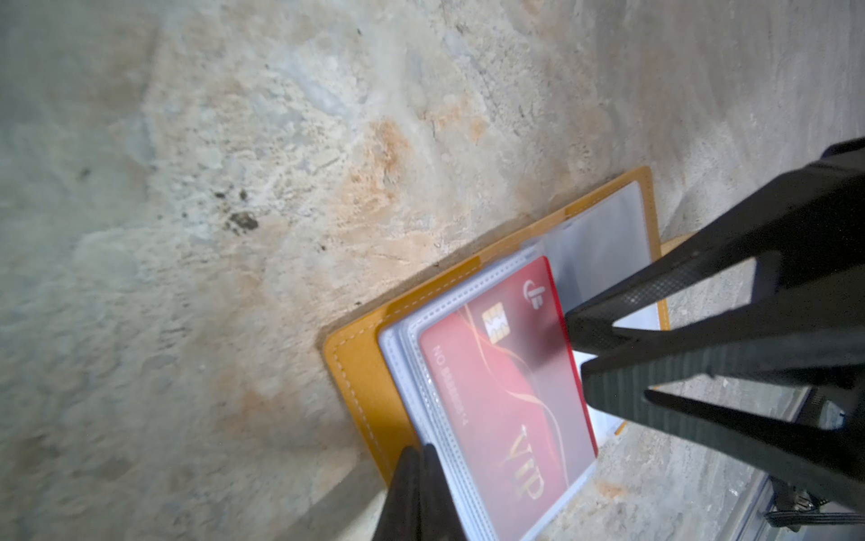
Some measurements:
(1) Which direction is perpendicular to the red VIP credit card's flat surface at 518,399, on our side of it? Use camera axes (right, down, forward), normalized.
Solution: (0.45, 0.00, -0.89)
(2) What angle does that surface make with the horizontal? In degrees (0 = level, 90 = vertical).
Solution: 3°
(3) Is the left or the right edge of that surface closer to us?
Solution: left
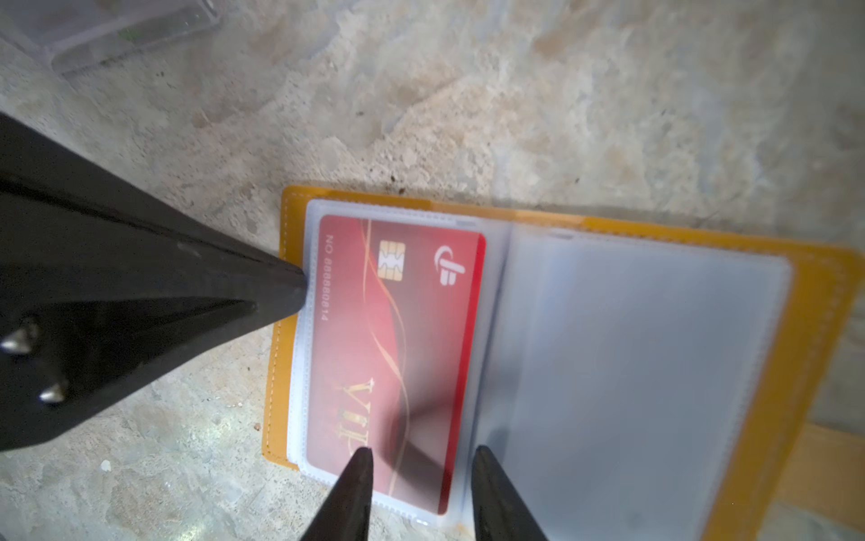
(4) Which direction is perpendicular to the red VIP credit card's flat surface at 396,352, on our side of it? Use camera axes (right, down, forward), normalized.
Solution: (-0.24, 0.05, -0.97)
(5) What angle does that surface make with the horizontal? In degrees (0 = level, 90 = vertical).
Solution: 1°
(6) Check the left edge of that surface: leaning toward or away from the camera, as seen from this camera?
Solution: away
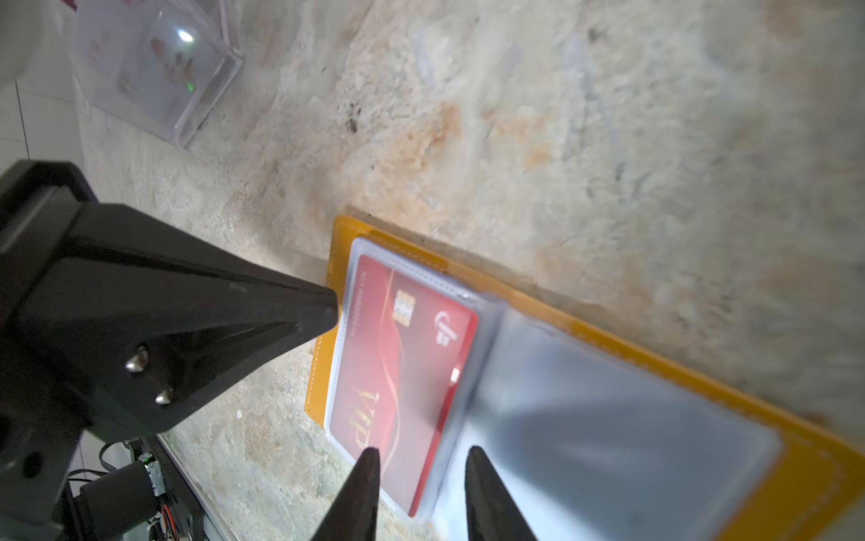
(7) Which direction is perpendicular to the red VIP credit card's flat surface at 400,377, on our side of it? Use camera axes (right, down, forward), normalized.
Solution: (-0.54, 0.08, -0.84)
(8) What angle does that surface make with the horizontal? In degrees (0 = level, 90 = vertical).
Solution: 1°
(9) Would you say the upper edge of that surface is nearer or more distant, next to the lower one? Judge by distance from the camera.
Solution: nearer
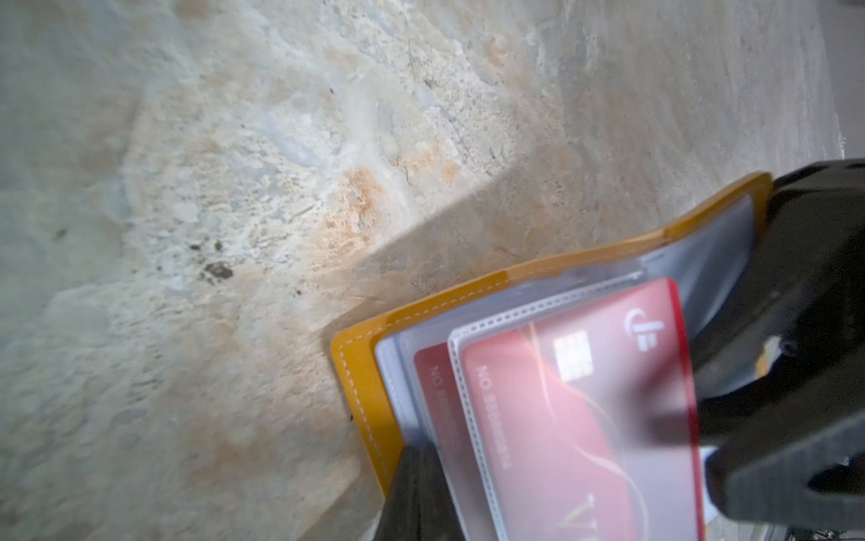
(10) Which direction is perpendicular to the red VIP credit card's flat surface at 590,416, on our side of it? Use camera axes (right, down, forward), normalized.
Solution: (0.07, 0.09, -0.99)
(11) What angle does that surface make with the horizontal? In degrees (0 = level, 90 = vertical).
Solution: 27°
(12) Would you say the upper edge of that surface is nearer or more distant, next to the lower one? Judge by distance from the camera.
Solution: nearer
